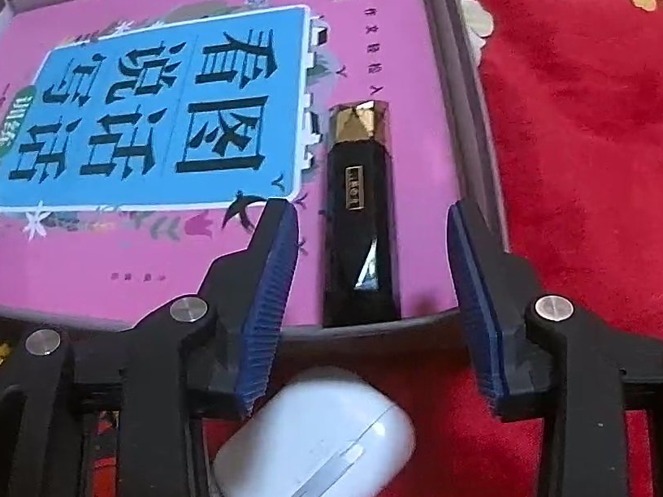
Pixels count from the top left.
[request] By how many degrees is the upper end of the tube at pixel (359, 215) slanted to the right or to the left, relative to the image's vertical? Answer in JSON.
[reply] {"direction": "left", "degrees": 1}
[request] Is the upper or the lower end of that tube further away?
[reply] The upper end
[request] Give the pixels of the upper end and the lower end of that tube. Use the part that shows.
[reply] (358, 101) and (361, 328)
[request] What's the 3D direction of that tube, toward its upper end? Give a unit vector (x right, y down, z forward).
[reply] (0.02, -0.94, 0.35)
